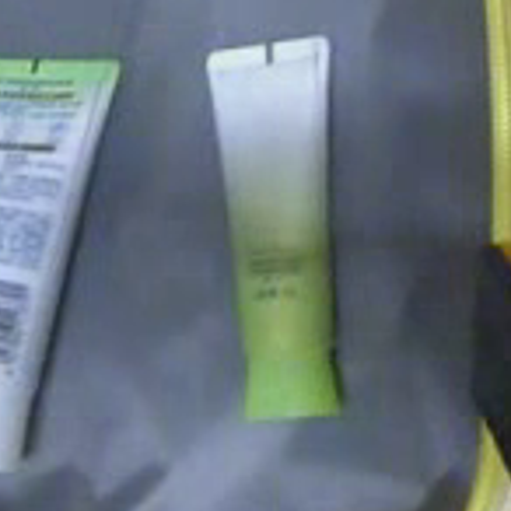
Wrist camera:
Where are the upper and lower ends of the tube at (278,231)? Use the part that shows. (266,41) and (288,419)
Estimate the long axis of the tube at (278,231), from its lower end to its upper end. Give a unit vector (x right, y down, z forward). [-0.05, -1.00, 0.08]
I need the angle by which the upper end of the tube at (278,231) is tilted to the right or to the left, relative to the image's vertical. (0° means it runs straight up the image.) 3° left
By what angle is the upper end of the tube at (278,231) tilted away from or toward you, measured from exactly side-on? 6° away
